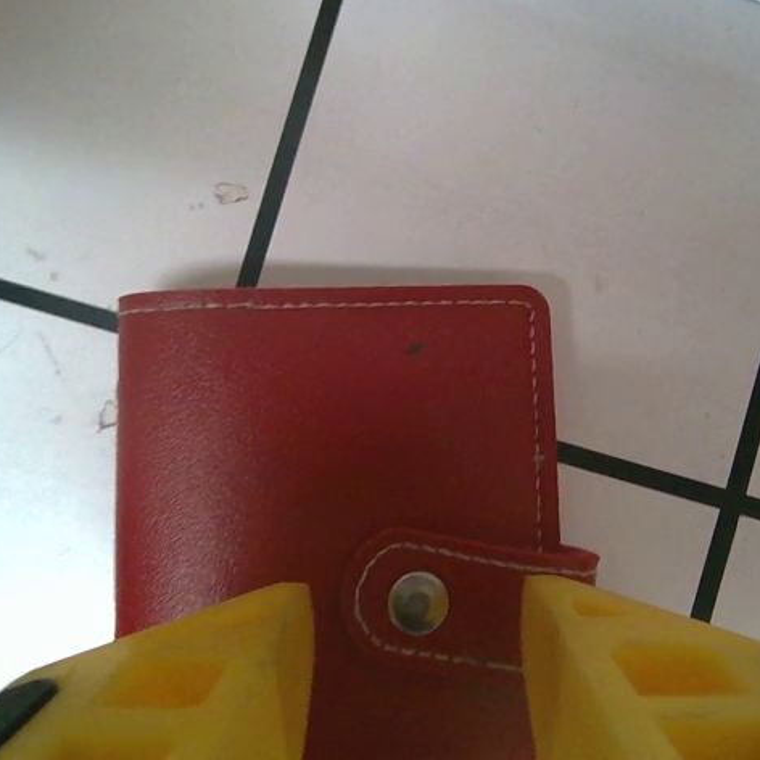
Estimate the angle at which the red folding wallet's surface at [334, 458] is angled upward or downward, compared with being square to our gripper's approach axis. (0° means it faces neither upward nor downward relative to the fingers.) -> up by 30°
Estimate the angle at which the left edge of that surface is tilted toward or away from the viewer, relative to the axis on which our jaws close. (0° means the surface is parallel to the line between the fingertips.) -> toward by 2°
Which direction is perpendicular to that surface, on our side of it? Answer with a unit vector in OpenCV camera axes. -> x=-0.02, y=-0.06, z=-1.00
